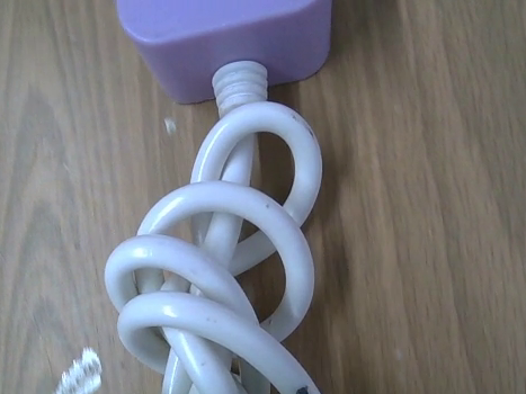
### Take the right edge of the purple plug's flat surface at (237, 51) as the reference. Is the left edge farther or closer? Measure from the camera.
Closer

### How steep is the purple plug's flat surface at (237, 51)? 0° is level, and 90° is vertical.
87°

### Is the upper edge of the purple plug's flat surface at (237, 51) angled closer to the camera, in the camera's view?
Yes

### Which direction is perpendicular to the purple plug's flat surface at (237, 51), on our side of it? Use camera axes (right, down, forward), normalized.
(0.13, 0.96, -0.26)

